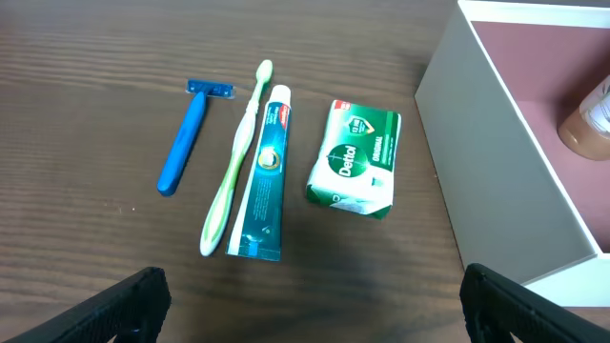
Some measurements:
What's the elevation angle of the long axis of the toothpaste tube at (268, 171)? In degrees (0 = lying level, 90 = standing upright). 6°
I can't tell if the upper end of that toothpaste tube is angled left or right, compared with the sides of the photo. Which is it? Right
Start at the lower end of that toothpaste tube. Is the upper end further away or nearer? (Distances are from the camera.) Further away
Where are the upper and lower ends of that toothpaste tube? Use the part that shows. (283, 85) and (252, 257)
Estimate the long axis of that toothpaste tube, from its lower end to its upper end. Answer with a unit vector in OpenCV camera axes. x=0.10, y=-0.87, z=0.48
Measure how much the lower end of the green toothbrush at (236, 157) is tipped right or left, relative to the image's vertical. Left by 18°
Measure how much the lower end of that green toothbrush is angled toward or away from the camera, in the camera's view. Toward the camera by 35°
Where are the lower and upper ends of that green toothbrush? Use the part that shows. (205, 256) and (268, 59)
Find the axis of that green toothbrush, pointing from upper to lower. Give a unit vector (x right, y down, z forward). x=-0.14, y=0.83, z=-0.53
